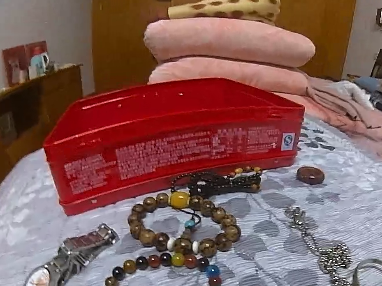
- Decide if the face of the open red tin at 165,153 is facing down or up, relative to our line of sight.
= Down.
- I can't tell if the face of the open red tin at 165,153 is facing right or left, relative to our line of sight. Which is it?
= Right.
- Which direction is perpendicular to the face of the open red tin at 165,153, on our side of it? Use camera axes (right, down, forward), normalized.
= (0.30, 0.32, -0.90)
